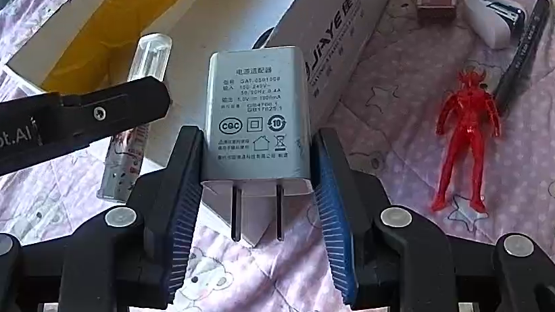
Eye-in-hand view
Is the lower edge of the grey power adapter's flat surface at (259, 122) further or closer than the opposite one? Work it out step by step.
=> Normal (right, down, forward): x=-0.13, y=-0.32, z=-0.94
Result: Closer
